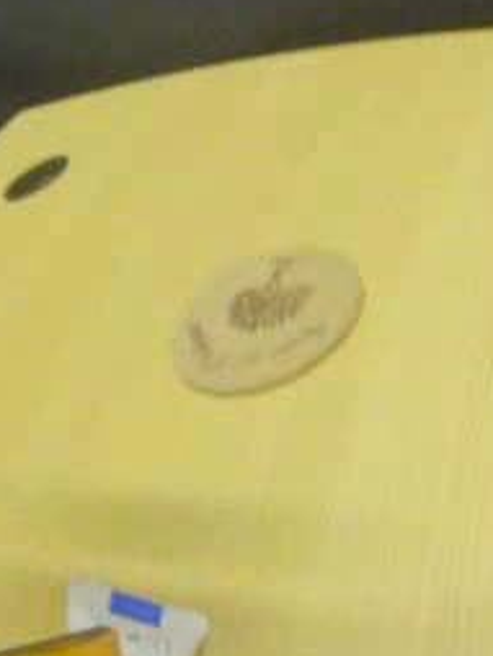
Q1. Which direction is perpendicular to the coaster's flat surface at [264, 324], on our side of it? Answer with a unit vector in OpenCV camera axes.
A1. x=-0.38, y=-0.70, z=-0.61

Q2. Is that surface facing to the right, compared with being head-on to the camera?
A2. no

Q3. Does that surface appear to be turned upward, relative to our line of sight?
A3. yes

